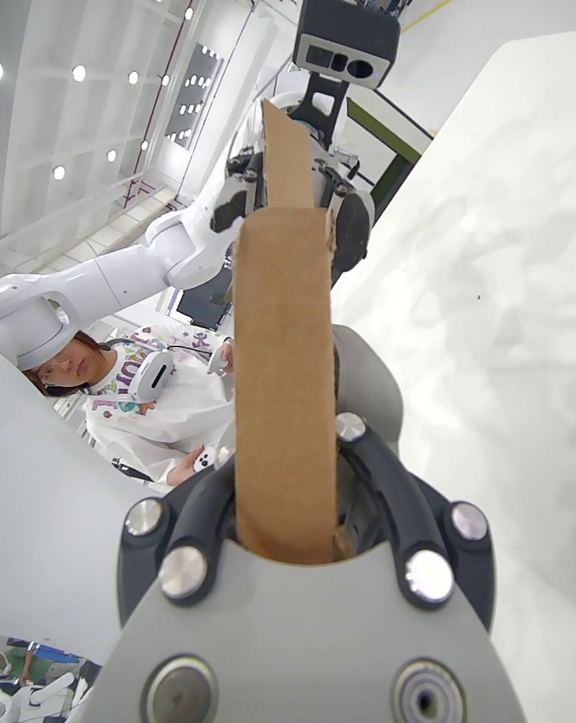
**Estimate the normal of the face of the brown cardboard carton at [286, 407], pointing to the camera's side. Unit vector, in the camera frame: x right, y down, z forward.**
(-0.04, -0.02, -1.00)

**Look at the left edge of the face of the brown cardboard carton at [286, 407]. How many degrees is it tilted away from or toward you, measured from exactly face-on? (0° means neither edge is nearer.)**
2° away.

